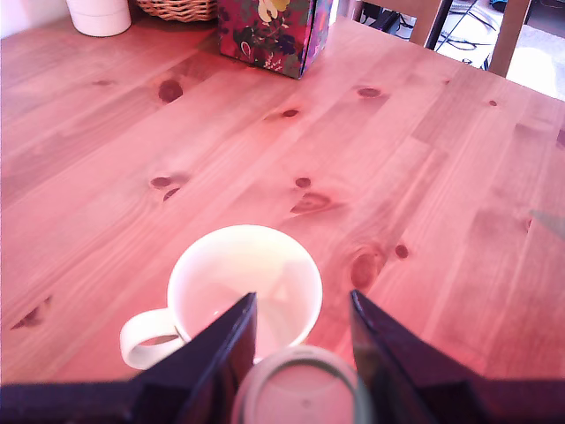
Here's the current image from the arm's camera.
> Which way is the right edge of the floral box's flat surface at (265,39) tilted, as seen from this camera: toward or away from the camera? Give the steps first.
Normal (right, down, forward): (-0.38, 0.65, -0.65)
Result: toward the camera
